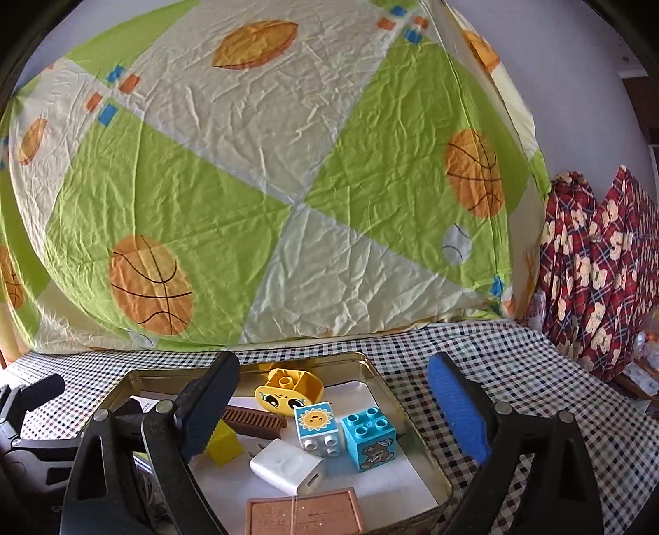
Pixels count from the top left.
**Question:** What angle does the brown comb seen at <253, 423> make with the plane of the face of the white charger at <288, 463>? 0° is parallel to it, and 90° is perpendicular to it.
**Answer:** 5 degrees

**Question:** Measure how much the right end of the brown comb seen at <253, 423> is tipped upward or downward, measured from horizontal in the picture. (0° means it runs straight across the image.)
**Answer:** 15 degrees downward

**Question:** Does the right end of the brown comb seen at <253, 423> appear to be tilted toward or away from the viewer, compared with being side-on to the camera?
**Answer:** Toward the viewer

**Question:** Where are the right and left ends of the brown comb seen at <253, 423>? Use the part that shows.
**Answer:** <285, 431> and <222, 414>

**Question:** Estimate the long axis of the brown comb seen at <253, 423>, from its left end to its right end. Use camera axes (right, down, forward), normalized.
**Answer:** (0.98, 0.02, -0.22)

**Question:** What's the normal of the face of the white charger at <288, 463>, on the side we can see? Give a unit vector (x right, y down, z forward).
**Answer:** (-0.11, -0.98, -0.15)

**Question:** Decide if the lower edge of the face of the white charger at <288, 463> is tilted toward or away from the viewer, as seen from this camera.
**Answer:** Toward the viewer

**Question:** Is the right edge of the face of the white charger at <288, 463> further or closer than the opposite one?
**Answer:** Closer

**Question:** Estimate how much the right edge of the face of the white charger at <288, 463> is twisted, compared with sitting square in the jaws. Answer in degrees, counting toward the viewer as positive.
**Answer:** 6

